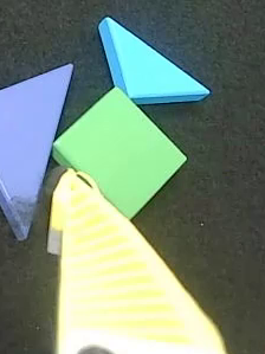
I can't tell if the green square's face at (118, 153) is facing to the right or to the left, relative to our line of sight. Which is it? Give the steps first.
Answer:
Normal (right, down, forward): [0.50, -0.23, -0.84]
Result: Right
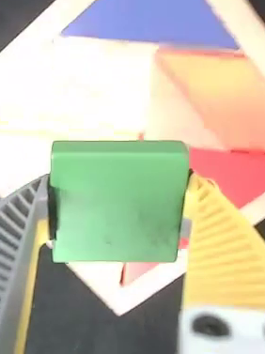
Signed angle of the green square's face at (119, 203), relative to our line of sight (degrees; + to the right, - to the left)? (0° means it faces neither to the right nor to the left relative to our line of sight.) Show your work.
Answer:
Normal (right, down, forward): [0.06, 0.40, -0.91]
Result: 2
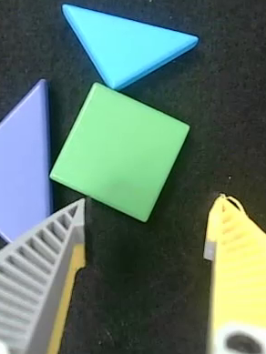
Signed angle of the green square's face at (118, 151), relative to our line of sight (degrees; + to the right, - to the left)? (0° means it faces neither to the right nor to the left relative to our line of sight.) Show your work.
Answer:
Normal (right, down, forward): [0.05, -0.02, -1.00]
Result: 1
